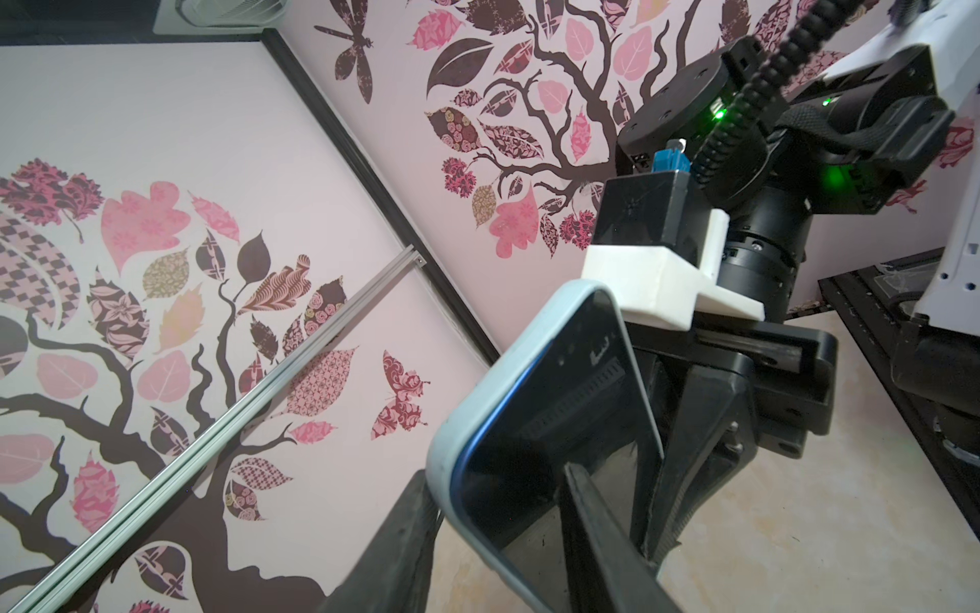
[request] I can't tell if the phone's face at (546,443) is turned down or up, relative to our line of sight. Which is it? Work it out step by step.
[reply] Normal (right, down, forward): [0.63, 0.15, -0.76]
Result: down
